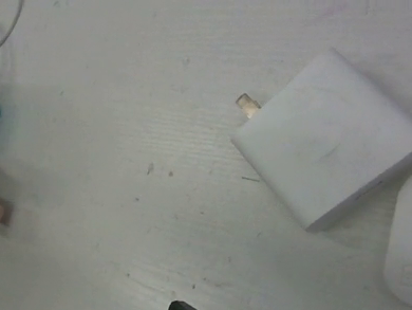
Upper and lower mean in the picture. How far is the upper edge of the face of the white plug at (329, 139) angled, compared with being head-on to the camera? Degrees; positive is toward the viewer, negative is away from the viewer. -13
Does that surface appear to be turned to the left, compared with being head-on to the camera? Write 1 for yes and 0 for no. 1
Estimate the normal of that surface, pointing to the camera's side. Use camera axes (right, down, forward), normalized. (-0.42, -0.19, -0.89)
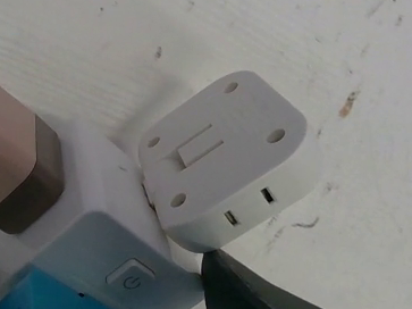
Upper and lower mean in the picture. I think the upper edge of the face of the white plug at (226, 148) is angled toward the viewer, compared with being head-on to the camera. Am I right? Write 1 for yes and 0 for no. 0
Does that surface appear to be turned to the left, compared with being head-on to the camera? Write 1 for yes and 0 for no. 1
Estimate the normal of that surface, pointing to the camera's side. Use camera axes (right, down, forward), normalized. (-0.49, -0.63, -0.60)
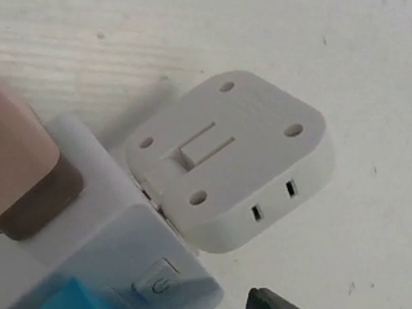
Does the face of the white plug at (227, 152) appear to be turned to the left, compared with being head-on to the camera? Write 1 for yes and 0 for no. 1
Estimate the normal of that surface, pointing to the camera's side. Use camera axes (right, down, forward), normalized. (-0.33, -0.69, -0.64)
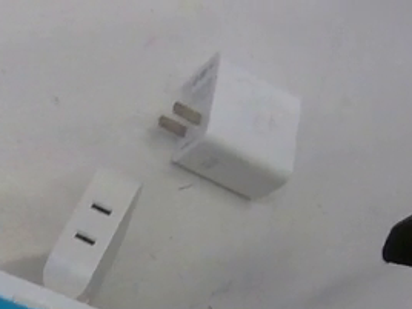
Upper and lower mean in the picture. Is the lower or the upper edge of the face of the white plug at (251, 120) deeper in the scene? Upper
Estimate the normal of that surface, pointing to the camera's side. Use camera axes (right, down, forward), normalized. (0.58, -0.41, -0.70)
